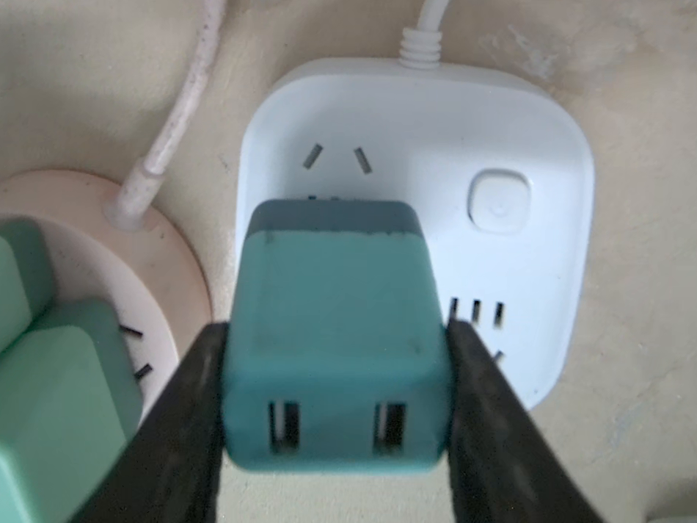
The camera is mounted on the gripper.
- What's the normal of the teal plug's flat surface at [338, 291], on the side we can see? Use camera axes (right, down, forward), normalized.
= (0.03, -0.73, -0.68)
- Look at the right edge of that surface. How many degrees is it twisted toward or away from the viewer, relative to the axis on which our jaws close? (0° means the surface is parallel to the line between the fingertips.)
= away by 1°
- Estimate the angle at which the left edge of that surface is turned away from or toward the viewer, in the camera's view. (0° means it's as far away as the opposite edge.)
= toward by 2°
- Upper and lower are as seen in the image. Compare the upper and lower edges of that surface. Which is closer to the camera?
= lower
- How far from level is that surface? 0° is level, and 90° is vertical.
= 78°
